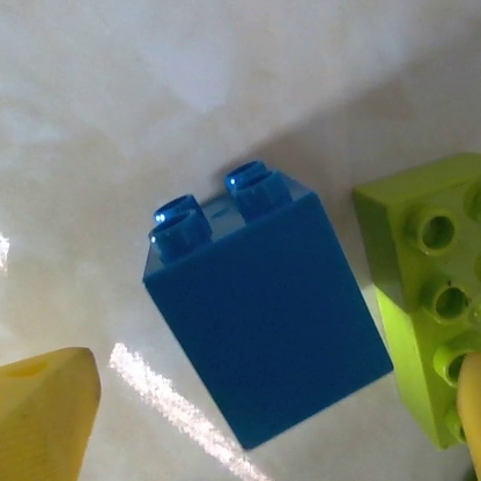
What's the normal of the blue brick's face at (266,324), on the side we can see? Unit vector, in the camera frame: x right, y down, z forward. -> [0.11, 0.27, -0.96]
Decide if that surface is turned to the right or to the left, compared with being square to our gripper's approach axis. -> Right.
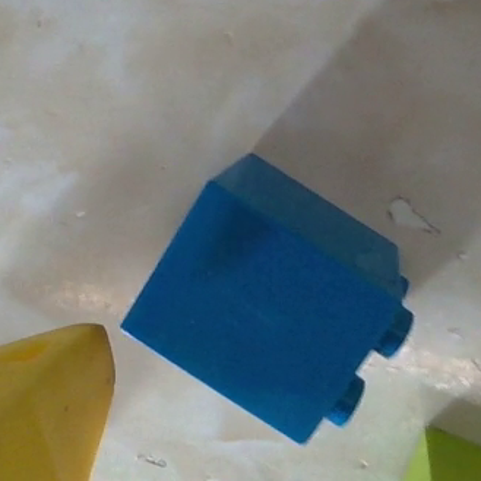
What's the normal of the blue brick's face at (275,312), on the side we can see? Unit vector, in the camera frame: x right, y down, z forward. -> [-0.19, 0.25, -0.95]
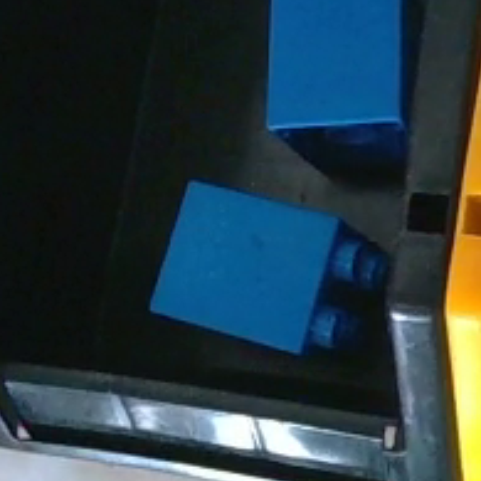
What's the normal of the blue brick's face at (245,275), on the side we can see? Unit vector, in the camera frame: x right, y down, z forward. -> [-0.38, -0.20, -0.90]
